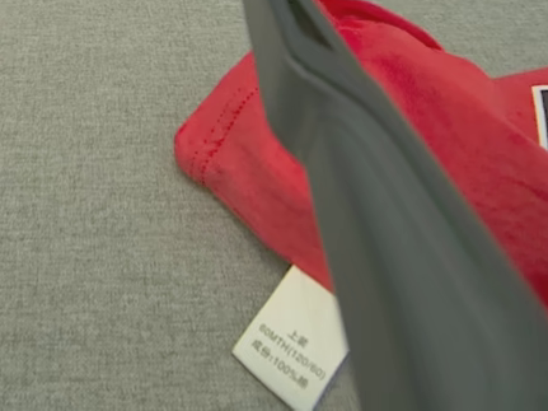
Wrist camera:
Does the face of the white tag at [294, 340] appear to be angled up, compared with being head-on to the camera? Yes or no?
Yes
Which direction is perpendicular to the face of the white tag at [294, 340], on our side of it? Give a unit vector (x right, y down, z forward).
x=0.19, y=-0.50, z=-0.85
